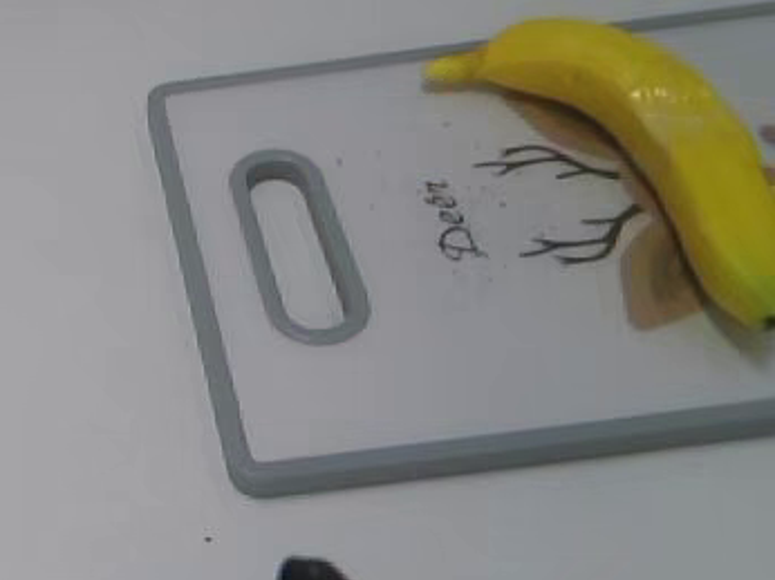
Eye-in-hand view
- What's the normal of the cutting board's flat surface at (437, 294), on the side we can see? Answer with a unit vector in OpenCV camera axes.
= [0.12, -0.66, -0.74]
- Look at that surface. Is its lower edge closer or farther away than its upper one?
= closer
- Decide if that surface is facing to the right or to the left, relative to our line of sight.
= to the right
